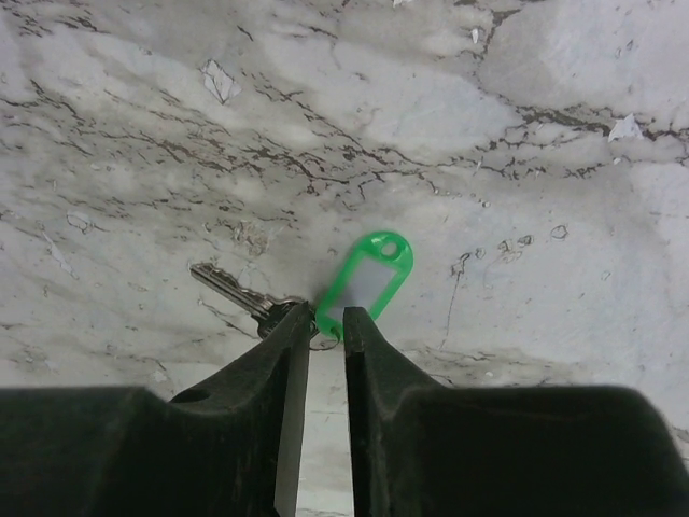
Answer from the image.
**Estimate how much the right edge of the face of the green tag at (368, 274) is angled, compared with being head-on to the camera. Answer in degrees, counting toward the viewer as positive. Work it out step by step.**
Normal (right, down, forward): (0.00, 0.50, -0.86)
Result: -4

